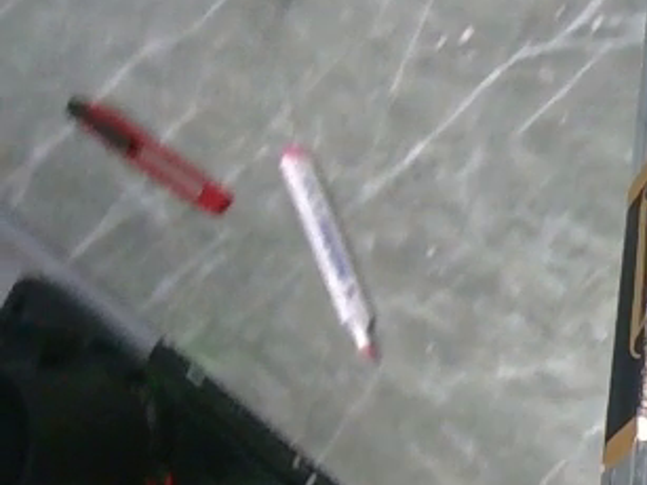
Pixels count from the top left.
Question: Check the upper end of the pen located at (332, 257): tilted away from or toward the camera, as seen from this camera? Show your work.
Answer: Ends: upper (289, 146); lower (372, 360)
Axis, lower to upper (right, down, forward): (-0.26, -0.87, 0.42)
Result: Away.

